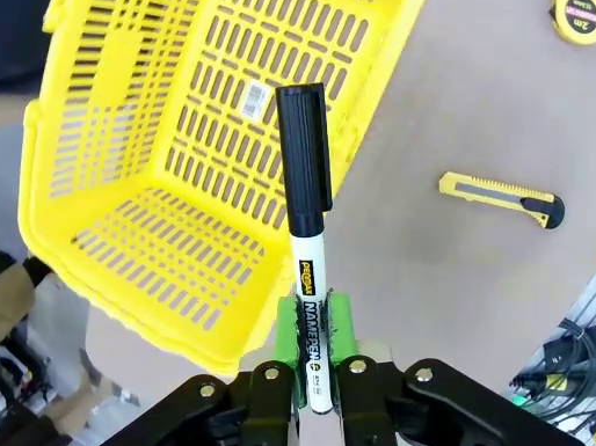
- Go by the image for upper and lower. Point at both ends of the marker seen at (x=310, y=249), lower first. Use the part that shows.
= (x=316, y=413) and (x=302, y=84)
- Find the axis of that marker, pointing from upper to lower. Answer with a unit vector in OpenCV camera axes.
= (0.05, 0.96, 0.27)
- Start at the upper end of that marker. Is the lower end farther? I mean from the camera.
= yes
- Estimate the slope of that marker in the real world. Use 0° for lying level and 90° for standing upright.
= 5 degrees
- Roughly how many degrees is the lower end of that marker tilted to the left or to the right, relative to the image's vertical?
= 2 degrees right
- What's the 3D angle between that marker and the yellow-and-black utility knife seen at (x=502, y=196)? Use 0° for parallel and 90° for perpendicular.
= 77 degrees
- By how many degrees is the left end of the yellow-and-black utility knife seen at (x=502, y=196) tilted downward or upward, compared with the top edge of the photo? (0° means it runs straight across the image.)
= 14 degrees up
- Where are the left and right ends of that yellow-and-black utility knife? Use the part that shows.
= (x=439, y=180) and (x=564, y=212)
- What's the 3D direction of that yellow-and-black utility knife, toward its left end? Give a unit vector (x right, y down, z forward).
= (-0.94, -0.25, 0.22)
